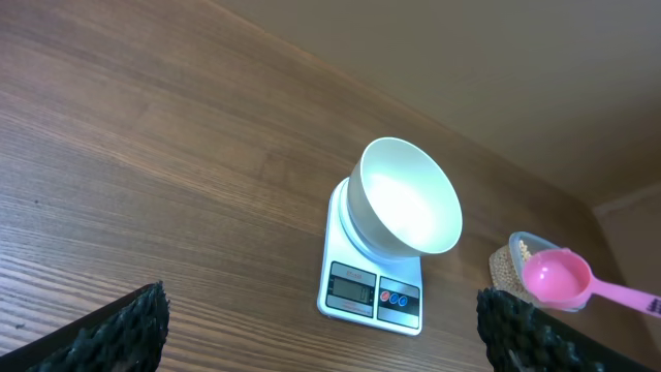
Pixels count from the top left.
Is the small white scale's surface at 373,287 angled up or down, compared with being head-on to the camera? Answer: up
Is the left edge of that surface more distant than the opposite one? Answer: no
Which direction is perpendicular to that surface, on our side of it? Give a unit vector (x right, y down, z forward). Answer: x=0.47, y=-0.40, z=-0.79
